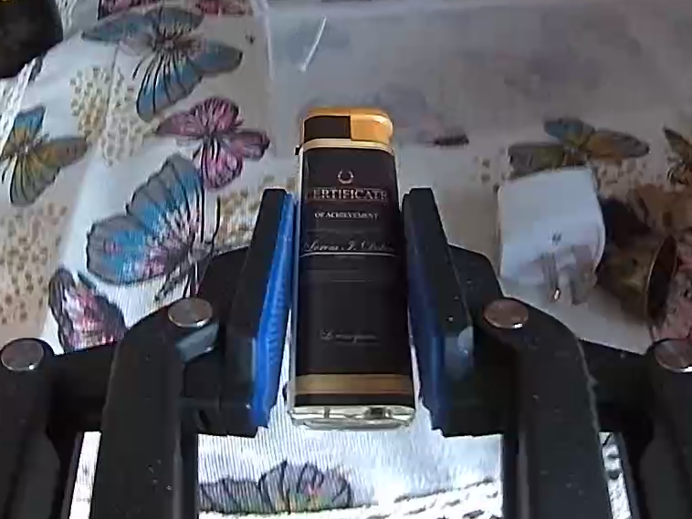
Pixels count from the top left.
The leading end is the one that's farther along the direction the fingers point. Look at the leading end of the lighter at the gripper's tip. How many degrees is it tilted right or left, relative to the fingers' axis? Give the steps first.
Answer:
Ends: upper <343, 109>; lower <356, 429>
Axis, lower to upper (right, down, forward): [-0.03, -0.85, 0.53]
Fingers: [0.00, -0.58, 0.82]
Result: Left by 2°
